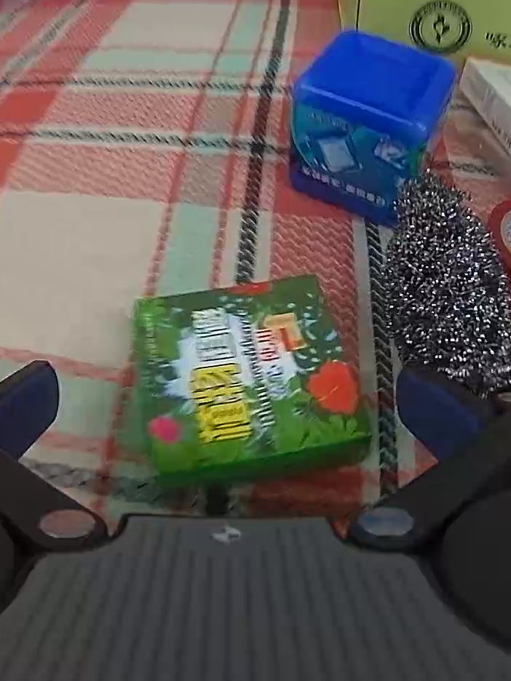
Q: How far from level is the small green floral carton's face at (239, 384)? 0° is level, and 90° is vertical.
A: 1°
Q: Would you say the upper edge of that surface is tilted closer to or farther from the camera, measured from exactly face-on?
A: farther from the camera
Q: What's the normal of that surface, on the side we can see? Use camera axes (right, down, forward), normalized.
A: (0.06, -0.53, -0.84)
